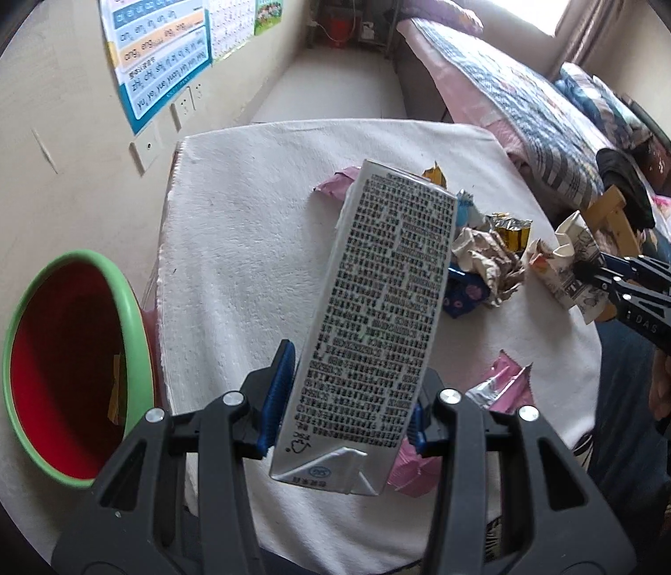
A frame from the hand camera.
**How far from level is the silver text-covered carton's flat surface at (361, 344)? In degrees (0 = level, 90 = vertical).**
14 degrees

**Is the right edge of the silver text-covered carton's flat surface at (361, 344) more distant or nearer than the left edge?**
more distant

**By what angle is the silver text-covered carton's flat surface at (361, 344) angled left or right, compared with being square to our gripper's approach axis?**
5 degrees right

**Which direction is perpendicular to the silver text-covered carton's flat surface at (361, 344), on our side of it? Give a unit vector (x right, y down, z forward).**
(0.07, -0.18, -0.98)

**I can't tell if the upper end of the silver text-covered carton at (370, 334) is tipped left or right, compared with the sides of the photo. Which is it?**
right

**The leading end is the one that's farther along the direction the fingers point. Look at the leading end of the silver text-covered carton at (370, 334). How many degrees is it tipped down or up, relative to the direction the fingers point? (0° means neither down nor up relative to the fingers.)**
61 degrees up

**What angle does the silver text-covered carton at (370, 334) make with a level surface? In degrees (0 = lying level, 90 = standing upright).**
14 degrees

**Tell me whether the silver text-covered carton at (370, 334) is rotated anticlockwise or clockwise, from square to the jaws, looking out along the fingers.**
clockwise

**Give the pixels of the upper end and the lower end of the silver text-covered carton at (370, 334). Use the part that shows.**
(409, 168) and (321, 495)

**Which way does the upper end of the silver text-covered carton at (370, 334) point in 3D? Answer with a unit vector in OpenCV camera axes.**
(0.27, -0.94, 0.19)

